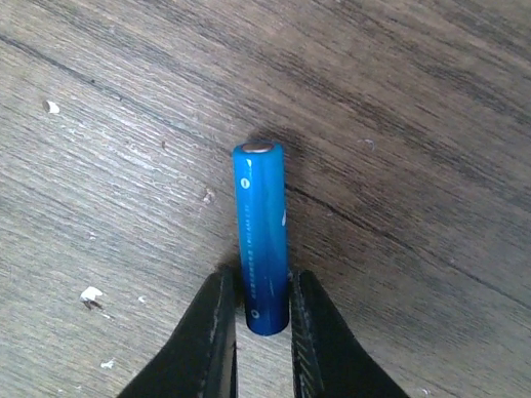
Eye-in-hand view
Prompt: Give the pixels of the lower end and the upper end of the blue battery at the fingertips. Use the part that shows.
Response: (269,335) and (257,141)

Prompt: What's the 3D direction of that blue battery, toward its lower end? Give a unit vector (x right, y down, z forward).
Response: [0.05, 0.91, 0.42]

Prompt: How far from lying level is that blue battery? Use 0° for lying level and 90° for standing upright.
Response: 1°

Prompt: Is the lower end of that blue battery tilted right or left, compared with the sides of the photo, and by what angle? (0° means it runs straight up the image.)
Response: 4° right

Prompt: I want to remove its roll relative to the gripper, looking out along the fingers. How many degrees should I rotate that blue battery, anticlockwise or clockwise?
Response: turn it 2° clockwise

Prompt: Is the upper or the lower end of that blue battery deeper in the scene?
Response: lower

